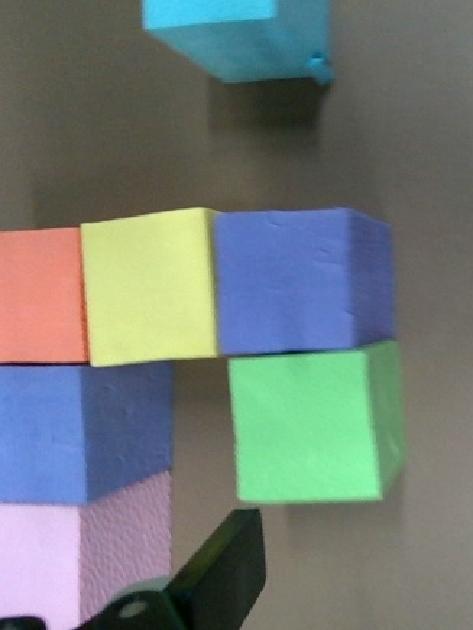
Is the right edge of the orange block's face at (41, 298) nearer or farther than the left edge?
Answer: Nearer.
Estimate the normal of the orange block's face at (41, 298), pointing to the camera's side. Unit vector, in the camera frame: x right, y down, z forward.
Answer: (-0.47, 0.01, -0.88)
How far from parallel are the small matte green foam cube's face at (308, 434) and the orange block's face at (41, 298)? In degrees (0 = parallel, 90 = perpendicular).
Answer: 1 deg.
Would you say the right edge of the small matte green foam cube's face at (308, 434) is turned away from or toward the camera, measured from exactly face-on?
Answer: Toward.
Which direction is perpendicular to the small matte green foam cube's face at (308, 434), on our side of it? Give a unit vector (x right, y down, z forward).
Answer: (-0.48, 0.03, -0.88)
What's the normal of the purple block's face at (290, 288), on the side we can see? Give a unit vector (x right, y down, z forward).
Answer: (-0.49, 0.00, -0.87)
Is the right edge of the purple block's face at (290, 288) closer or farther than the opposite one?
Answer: Closer.
